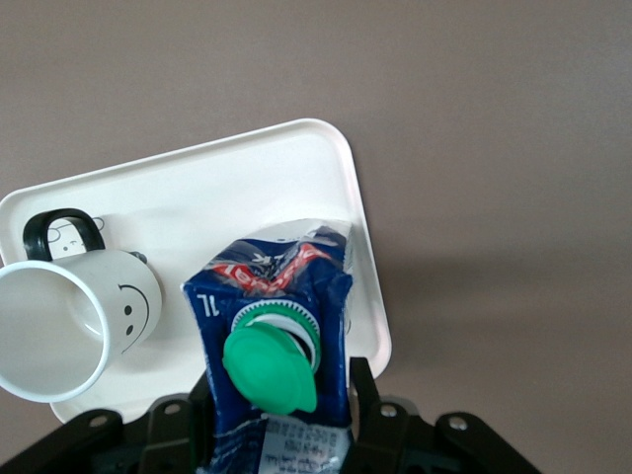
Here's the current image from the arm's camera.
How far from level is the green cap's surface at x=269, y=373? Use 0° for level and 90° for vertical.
10°
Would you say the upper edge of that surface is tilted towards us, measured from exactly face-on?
yes
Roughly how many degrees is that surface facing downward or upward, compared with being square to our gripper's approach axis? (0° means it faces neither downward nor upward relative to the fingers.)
6° downward
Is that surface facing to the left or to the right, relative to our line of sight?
to the left
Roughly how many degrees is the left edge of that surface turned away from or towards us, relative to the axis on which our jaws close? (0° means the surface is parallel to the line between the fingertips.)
12° away from us
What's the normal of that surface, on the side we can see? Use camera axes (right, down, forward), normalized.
x=-0.21, y=0.22, z=-0.95
